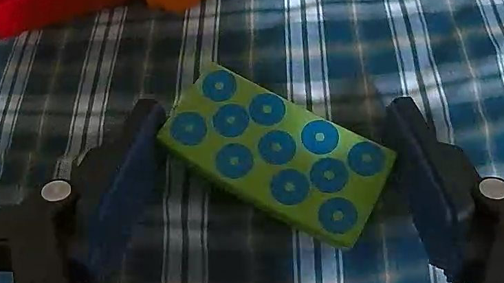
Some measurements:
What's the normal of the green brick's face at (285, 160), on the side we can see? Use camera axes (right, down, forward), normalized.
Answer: [-0.08, -0.31, -0.95]
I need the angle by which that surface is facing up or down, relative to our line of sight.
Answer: Up by 15°.
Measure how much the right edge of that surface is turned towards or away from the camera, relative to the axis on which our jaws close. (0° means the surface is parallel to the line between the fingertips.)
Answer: Towards by 2°.
